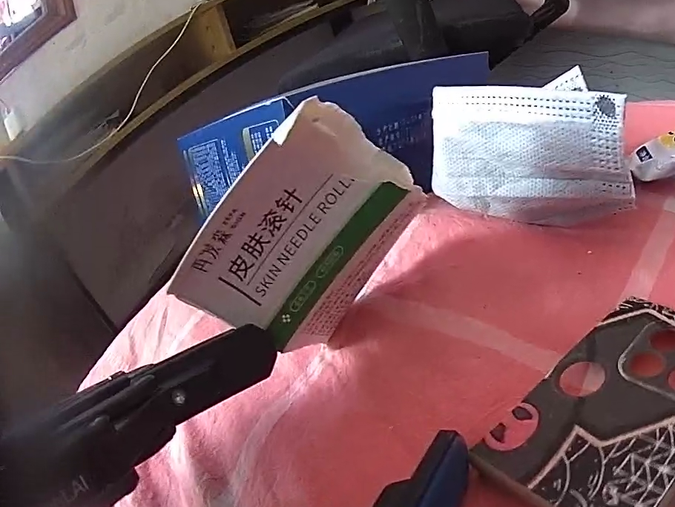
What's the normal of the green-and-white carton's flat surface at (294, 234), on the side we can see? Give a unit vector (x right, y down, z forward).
[0.23, 0.48, -0.85]

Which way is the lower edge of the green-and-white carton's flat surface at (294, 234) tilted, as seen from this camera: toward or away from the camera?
away from the camera

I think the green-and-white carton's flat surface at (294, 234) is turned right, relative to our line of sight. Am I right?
yes

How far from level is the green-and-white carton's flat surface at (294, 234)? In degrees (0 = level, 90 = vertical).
86 degrees

